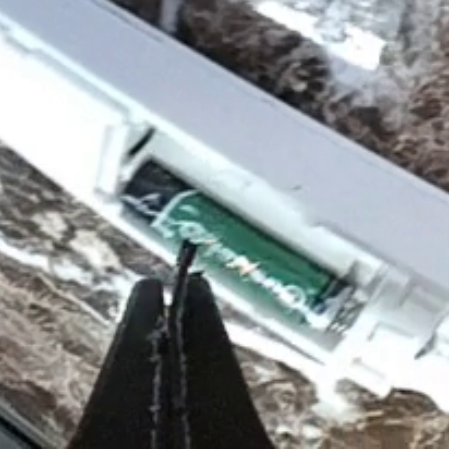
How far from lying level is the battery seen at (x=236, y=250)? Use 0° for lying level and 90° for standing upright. 0 degrees.
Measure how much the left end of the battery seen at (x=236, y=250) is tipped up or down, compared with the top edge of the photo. Up by 33 degrees.
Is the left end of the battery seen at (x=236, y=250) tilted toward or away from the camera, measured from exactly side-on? Away.
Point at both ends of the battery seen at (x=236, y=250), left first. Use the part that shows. (x=131, y=178) and (x=345, y=317)
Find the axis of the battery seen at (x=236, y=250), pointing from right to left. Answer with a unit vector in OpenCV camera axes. x=-0.82, y=-0.55, z=0.19
